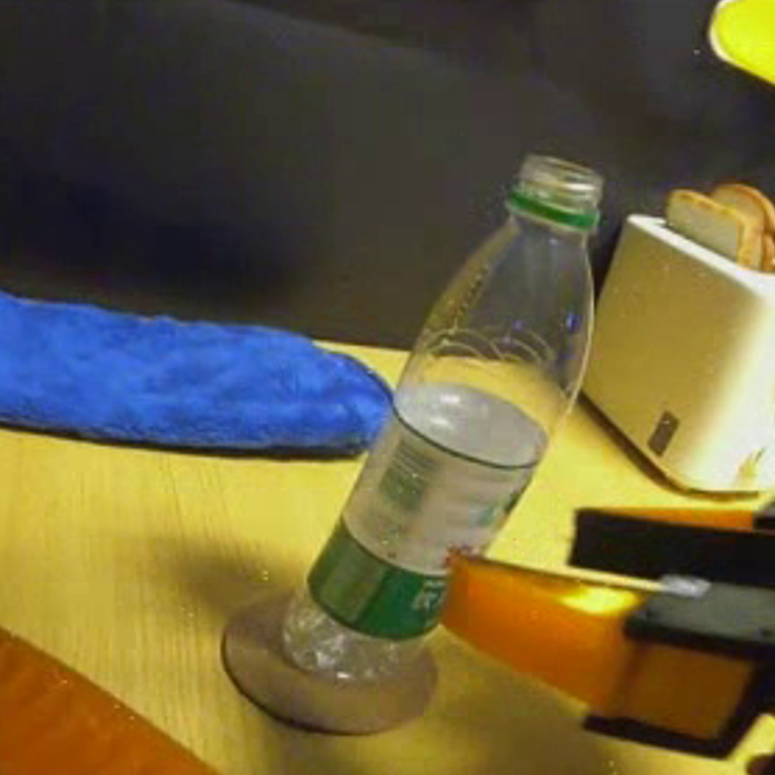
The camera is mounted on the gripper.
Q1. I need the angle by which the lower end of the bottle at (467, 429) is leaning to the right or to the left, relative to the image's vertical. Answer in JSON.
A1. {"direction": "left", "degrees": 26}

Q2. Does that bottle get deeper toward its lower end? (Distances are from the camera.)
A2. Yes

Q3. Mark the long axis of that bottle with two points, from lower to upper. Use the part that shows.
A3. (314, 676) and (569, 162)

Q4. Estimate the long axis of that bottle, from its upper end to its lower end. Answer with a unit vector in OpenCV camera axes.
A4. (-0.36, 0.89, 0.27)

